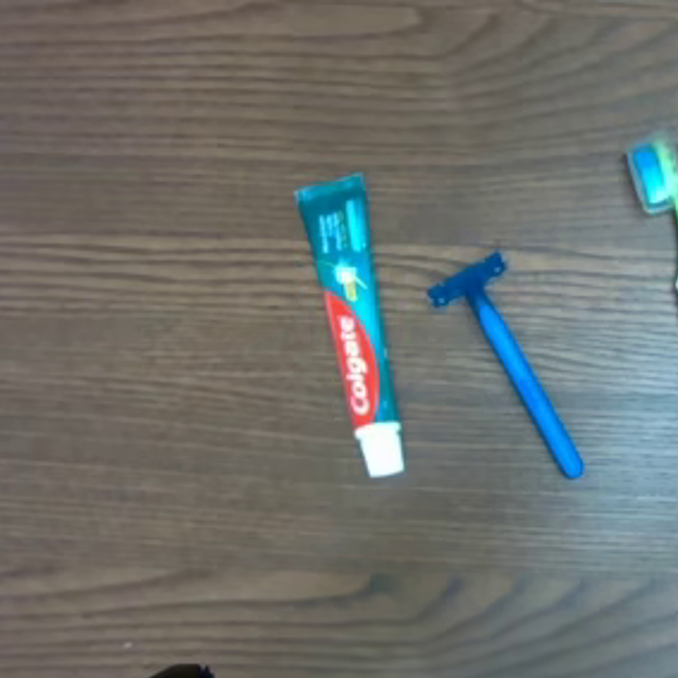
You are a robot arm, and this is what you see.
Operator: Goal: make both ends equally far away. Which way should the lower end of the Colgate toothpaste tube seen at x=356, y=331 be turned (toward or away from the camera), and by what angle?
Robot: turn it away from the camera by 20°
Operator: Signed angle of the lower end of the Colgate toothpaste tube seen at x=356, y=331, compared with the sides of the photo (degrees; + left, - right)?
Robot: -12
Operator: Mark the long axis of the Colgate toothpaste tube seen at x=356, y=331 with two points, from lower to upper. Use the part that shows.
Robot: x=386, y=476 and x=325, y=178
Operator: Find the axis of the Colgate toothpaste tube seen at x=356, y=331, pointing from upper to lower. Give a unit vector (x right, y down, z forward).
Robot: [0.17, 0.93, -0.32]
